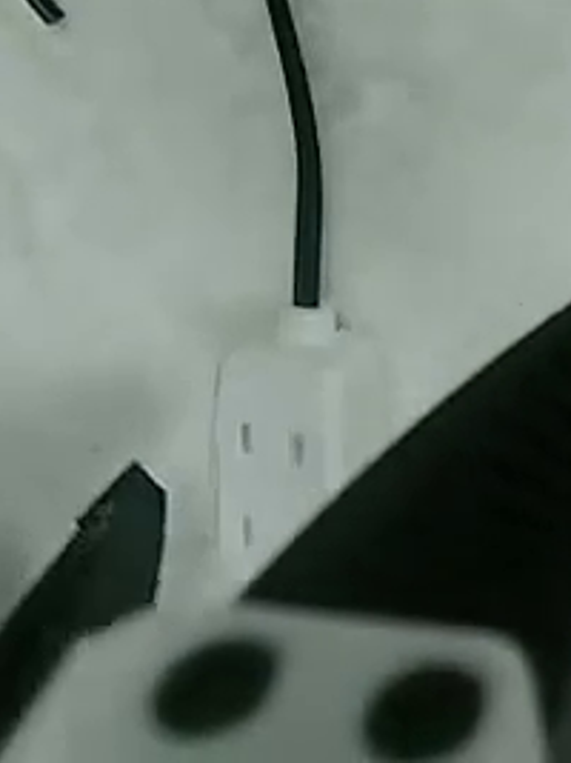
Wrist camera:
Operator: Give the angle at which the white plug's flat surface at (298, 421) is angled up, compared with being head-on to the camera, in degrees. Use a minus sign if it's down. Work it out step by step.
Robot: Normal (right, down, forward): [-0.46, 0.30, -0.84]
Result: -21
